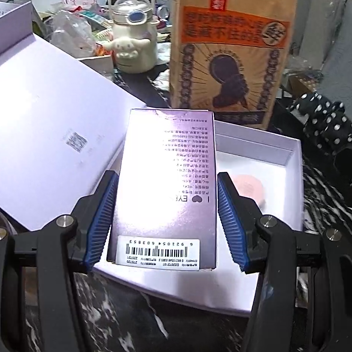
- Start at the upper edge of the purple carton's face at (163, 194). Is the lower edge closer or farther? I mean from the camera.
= Closer.
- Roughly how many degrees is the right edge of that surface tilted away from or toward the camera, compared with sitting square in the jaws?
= 0°.
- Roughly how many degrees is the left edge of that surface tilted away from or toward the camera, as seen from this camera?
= 0°.
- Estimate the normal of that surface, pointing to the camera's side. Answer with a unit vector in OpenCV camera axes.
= x=0.05, y=-0.36, z=-0.93
